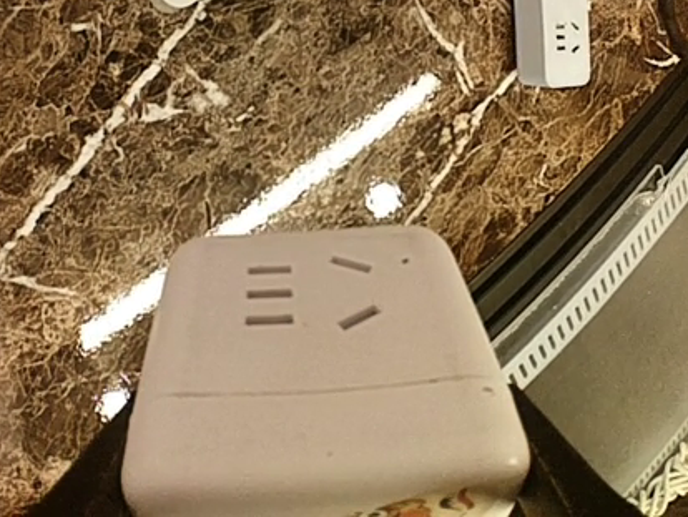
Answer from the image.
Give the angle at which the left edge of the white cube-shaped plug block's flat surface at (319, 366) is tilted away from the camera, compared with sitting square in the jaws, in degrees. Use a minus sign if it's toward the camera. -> -1
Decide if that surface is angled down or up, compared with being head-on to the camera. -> up
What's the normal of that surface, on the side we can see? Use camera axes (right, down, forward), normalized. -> (0.01, -0.79, -0.62)
